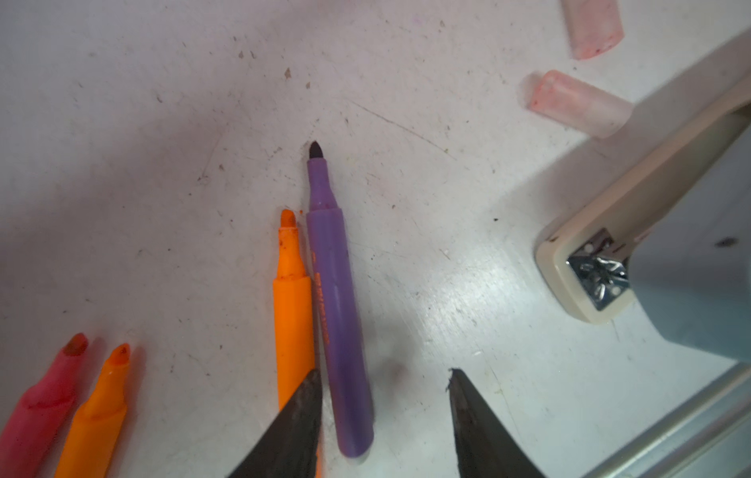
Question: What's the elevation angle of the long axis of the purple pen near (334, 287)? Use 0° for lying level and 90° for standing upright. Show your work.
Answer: Ends: upper (313, 142); lower (360, 457)
Axis, lower to upper (right, down, forward): (-0.15, -0.99, -0.04)
Up: (0.02, 0.05, -1.00)
Result: 1 degree

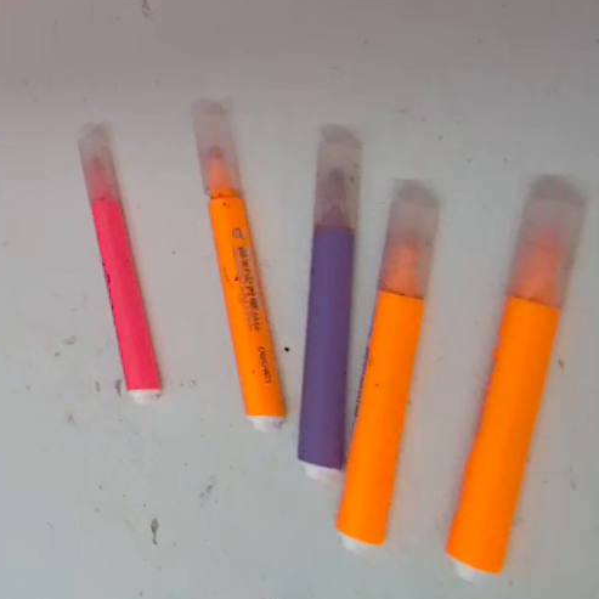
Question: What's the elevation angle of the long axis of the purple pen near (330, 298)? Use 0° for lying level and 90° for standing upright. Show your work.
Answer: Ends: upper (341, 127); lower (318, 477)
Axis, lower to upper (right, down, forward): (0.12, -0.99, 0.02)
Up: (-0.40, -0.06, -0.91)
Result: 0 degrees

